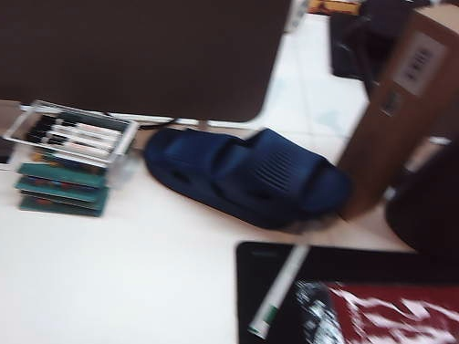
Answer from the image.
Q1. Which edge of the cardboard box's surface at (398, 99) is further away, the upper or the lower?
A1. Lower

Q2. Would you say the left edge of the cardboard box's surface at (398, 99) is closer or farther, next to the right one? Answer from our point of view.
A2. Farther

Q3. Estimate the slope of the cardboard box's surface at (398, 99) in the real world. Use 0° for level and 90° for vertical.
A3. 89°

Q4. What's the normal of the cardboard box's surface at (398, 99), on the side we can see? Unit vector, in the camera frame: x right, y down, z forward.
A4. x=-0.80, y=0.31, z=-0.50

